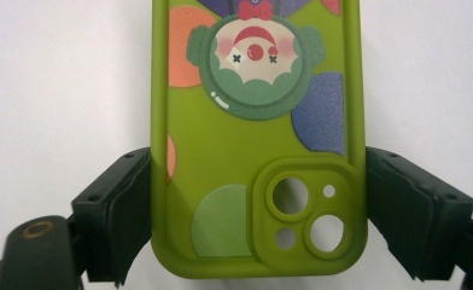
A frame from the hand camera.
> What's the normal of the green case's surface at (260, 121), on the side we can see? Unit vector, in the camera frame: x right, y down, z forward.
x=0.01, y=-0.02, z=-1.00
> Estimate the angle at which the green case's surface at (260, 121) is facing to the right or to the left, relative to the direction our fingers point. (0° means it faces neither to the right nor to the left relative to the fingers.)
0 deg
